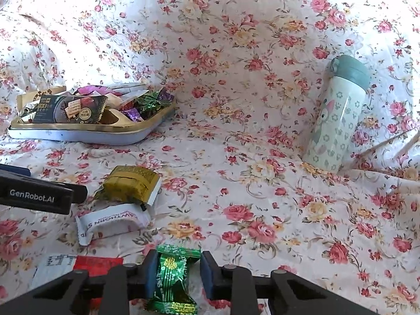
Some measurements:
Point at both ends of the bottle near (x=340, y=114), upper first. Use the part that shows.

(x=354, y=58) and (x=320, y=169)

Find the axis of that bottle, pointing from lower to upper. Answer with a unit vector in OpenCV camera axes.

[0.27, -0.92, -0.28]

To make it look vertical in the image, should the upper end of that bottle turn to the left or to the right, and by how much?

turn it 17° left

